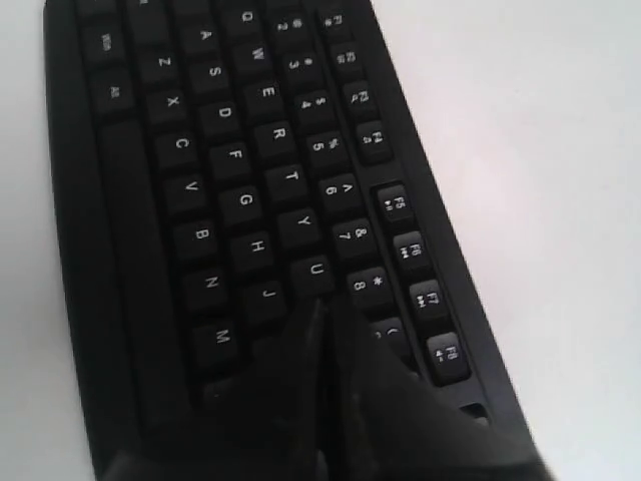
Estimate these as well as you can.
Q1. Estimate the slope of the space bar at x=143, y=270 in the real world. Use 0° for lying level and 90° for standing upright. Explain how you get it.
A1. Ends: upper x=116, y=122; lower x=169, y=421
Axis, lower to upper (right, down, forward): (-0.27, -0.93, 0.23)
Up: (0.02, -0.26, -0.97)
Result: 0°

